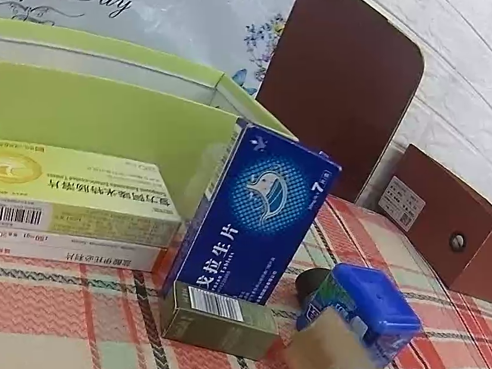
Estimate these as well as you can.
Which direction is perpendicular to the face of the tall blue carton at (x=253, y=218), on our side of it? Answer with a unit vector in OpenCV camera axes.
[0.29, 0.29, -0.91]
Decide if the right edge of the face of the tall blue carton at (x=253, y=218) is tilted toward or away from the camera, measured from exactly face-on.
away
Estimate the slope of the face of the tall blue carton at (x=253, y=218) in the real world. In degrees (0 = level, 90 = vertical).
77°
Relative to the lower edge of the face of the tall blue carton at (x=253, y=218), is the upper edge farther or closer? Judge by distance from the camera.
closer
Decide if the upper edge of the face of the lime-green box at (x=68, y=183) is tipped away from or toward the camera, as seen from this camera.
away
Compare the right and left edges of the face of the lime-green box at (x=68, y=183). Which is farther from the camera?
right
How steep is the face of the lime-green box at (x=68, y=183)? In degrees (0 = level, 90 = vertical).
1°
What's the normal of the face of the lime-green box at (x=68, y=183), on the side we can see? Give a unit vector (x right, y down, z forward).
[0.45, -0.81, -0.37]
